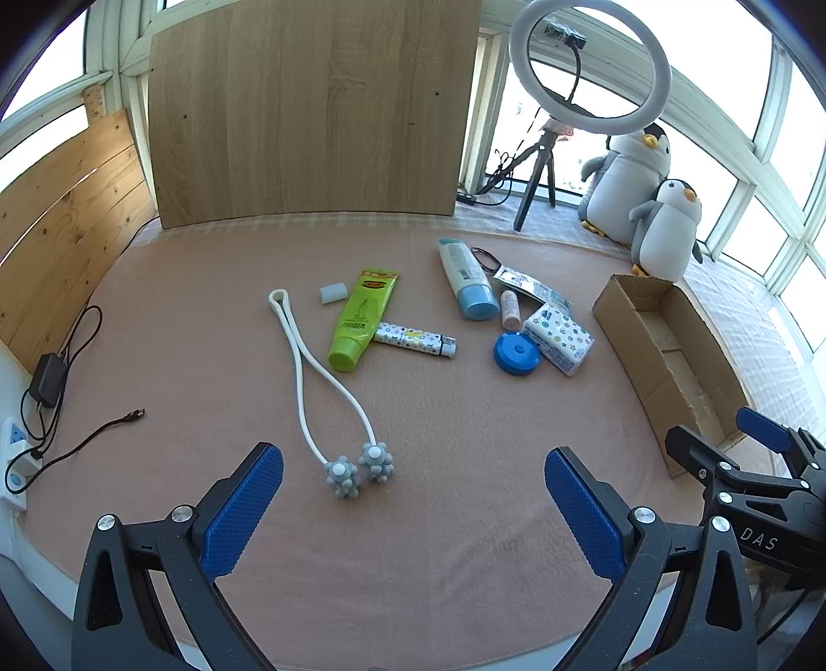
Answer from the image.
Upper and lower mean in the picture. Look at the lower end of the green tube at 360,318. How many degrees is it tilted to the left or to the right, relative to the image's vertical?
left by 23°
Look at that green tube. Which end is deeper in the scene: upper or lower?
upper
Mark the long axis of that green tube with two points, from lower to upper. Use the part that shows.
338,370 and 383,266
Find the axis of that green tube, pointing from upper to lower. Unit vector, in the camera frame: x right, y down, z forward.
[-0.15, 0.66, -0.74]
